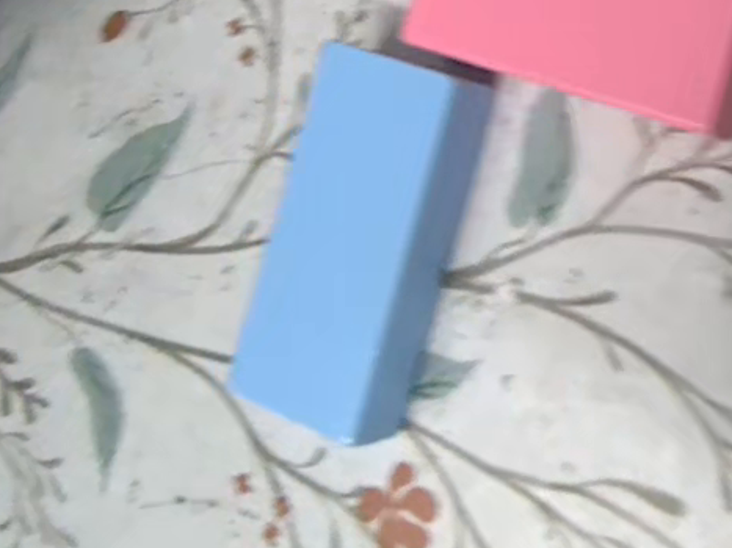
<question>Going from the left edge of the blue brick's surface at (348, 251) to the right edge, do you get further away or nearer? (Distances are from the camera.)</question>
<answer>nearer</answer>
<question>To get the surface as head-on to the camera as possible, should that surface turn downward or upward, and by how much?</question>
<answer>turn it down by 2°</answer>
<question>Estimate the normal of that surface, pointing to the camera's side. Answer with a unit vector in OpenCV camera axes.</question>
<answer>x=-0.58, y=-0.01, z=-0.81</answer>
